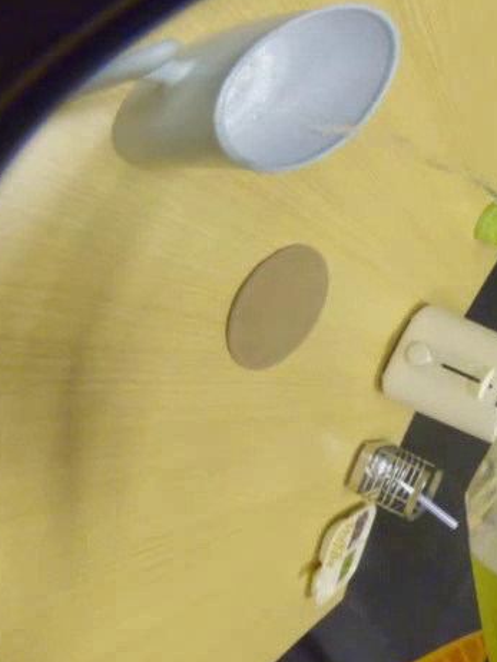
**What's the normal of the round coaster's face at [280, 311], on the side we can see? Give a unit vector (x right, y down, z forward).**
[0.69, 0.33, -0.64]

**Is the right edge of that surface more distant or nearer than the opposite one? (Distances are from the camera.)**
more distant

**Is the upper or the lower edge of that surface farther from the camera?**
lower

